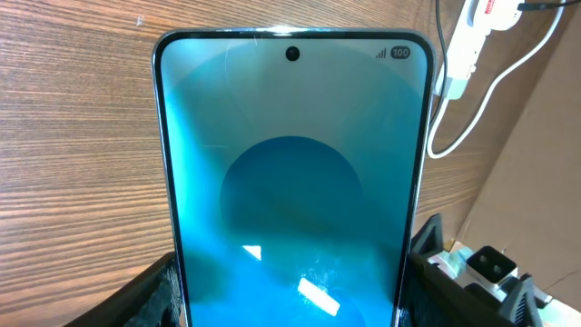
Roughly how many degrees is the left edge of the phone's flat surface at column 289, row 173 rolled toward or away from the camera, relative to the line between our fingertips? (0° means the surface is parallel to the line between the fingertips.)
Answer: 1 deg away
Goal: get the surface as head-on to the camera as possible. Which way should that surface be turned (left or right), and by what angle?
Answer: turn it 2 deg right
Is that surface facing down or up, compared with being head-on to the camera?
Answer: down
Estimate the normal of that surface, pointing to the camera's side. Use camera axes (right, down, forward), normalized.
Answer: (-0.03, 0.28, -0.96)
